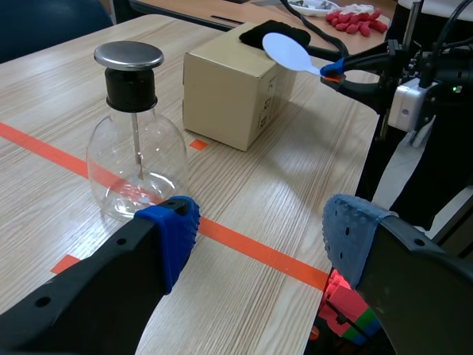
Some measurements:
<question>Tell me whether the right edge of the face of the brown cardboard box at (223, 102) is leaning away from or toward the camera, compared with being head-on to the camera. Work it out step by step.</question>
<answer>Normal (right, down, forward): [-0.43, 0.55, -0.72]
Result: Toward</answer>
